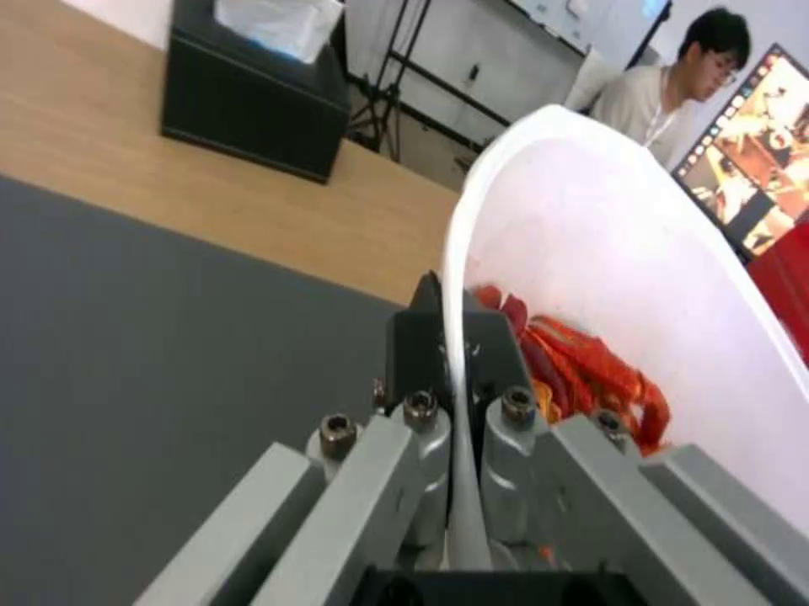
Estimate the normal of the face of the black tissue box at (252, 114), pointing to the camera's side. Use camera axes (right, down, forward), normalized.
x=0.28, y=0.72, z=-0.64

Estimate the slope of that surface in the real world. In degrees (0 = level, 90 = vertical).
88 degrees

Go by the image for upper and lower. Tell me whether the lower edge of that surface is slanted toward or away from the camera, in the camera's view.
away

